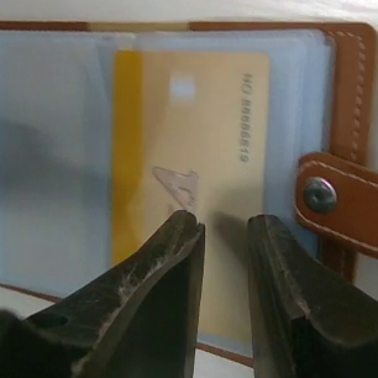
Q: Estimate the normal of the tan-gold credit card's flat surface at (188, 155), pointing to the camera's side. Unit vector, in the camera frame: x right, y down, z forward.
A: x=-0.53, y=0.17, z=-0.83
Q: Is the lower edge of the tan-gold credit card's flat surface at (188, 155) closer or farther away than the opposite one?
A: Farther away.
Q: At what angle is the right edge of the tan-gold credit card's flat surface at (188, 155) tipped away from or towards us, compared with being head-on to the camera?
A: Towards by 32 degrees.
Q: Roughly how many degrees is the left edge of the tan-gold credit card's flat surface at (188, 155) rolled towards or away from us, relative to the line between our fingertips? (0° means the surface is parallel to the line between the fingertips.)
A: Away by 28 degrees.
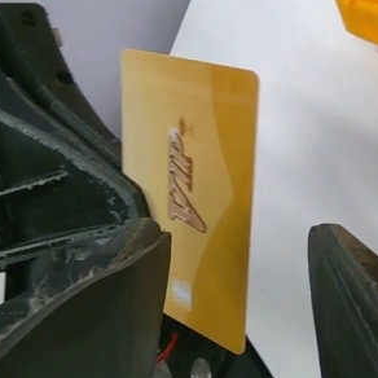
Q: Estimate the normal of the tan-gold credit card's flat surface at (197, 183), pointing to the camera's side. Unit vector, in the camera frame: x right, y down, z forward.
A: x=-0.68, y=0.25, z=-0.69
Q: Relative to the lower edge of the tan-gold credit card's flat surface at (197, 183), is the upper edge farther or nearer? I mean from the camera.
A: Nearer.
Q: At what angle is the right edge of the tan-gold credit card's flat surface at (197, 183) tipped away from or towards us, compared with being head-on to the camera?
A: Towards by 44 degrees.
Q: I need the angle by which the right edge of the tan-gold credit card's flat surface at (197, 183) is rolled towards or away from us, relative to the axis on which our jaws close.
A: Towards by 38 degrees.
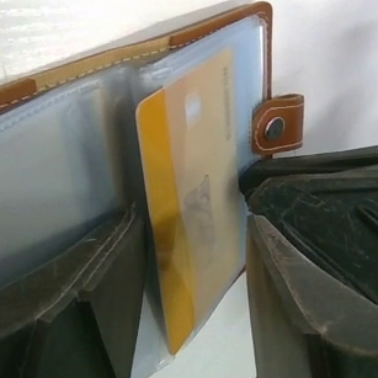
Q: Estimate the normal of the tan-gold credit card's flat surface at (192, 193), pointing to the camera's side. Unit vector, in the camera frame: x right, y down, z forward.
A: x=0.83, y=0.18, z=-0.53
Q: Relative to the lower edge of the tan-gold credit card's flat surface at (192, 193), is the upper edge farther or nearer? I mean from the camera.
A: Nearer.
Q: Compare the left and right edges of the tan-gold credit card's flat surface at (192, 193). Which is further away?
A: Right.
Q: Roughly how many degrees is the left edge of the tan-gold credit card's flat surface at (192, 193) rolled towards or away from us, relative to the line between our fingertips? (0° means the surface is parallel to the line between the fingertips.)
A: Towards by 59 degrees.
